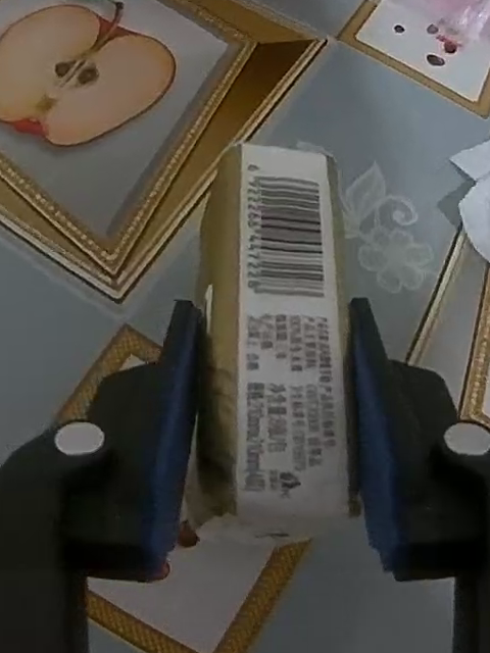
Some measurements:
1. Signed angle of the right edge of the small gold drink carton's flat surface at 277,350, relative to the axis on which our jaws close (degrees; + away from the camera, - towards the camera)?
8
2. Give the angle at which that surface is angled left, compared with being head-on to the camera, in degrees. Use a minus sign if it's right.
-11
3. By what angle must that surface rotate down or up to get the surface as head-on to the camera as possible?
turn it 23° down
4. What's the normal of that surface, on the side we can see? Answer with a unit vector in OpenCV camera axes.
[0.14, -0.42, -0.90]
